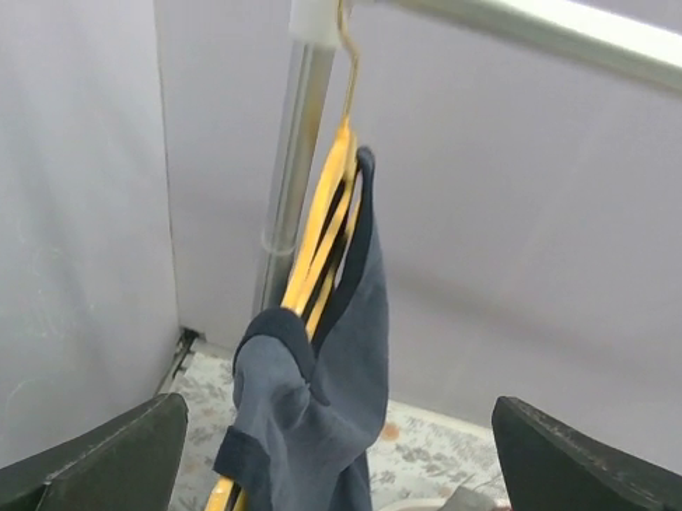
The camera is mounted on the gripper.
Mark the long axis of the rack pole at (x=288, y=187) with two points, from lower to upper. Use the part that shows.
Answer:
(x=267, y=314) and (x=313, y=45)
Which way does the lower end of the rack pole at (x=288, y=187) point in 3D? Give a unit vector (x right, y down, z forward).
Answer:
[-0.21, 0.74, 0.64]
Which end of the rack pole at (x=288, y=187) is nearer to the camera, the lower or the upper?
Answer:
The upper end
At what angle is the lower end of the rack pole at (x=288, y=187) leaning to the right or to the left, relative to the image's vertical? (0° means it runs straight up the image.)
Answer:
To the left by 10°
